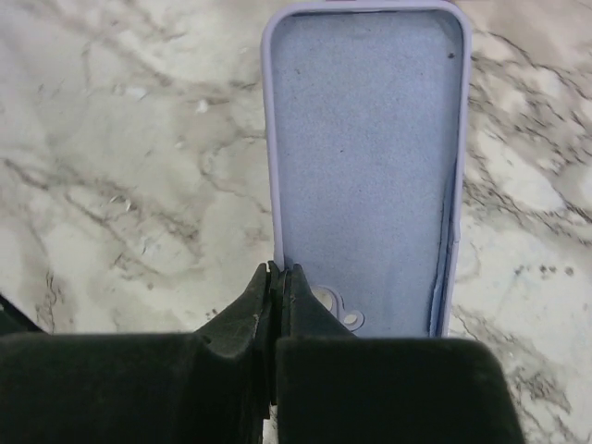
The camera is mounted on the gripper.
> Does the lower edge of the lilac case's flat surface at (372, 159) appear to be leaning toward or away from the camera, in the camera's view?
Away
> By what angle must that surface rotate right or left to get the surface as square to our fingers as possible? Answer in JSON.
{"turn": "left", "degrees": 3}
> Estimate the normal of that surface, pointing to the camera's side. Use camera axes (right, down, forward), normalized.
[0.03, 0.33, -0.94]
